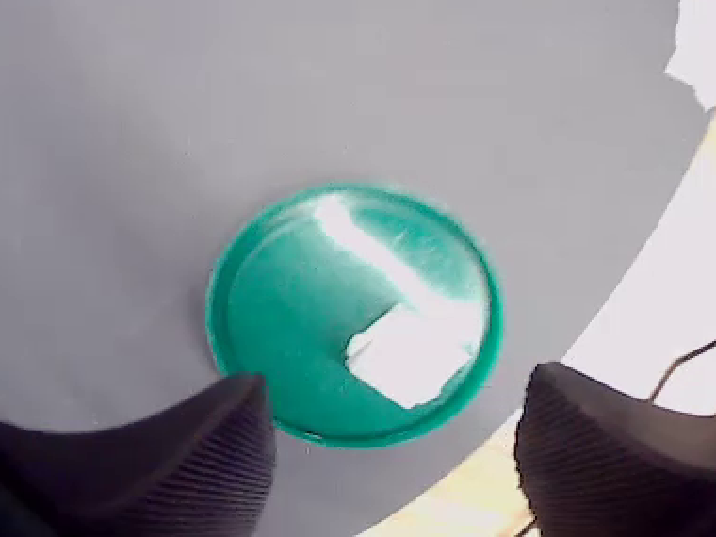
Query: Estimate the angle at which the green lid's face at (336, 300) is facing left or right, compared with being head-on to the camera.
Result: 3° right
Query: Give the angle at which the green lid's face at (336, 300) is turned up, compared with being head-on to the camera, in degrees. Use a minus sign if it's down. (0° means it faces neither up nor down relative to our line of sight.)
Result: -12
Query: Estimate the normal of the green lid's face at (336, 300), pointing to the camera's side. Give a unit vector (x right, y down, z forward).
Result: [0.09, 0.15, -0.99]
